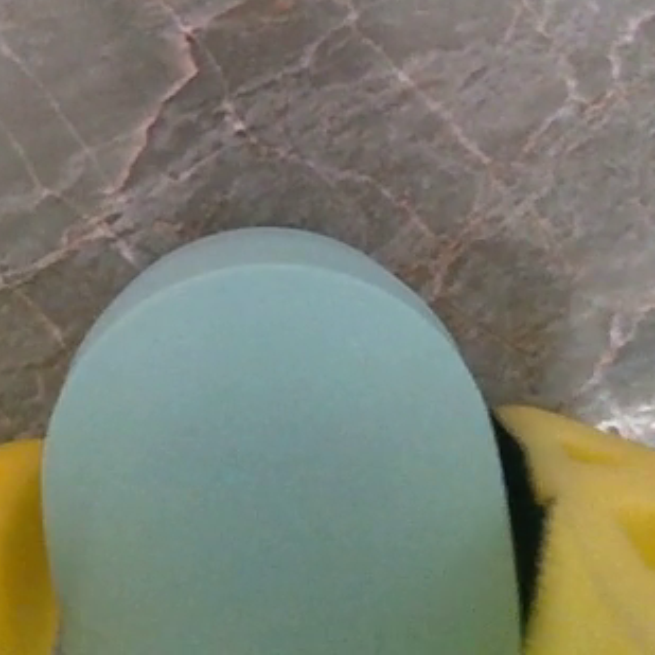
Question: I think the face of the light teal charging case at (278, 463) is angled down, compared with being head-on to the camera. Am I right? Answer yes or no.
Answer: Yes

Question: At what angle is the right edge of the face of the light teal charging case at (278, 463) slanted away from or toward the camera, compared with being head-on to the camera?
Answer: Away by 2°

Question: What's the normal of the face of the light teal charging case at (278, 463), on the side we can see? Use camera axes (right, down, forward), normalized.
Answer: x=0.09, y=0.20, z=-0.98

